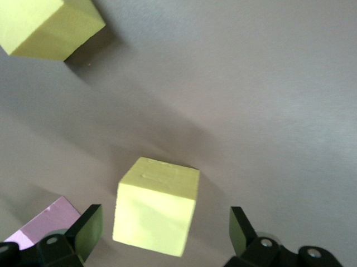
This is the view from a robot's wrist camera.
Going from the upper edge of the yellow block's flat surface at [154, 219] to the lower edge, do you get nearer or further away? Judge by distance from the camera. Further away
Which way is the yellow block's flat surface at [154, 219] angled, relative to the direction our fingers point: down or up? Down
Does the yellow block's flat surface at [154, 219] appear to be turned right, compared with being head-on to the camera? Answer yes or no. No
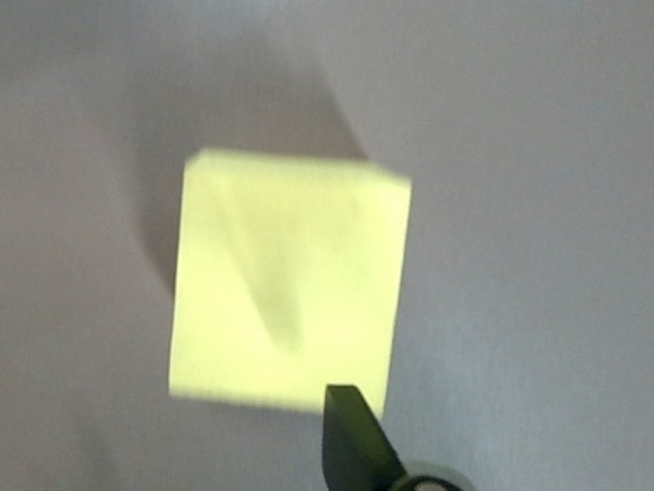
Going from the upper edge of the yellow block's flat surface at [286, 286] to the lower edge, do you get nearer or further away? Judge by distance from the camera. Further away
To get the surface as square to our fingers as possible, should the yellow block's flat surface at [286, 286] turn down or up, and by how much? Turn it 1 degree up
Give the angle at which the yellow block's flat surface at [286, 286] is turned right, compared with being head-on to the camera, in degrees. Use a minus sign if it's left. 3
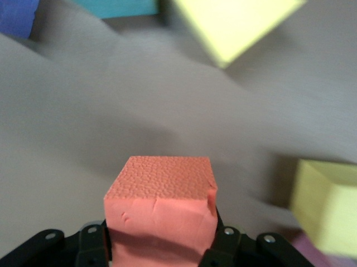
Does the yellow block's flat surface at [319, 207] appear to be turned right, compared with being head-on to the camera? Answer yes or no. No
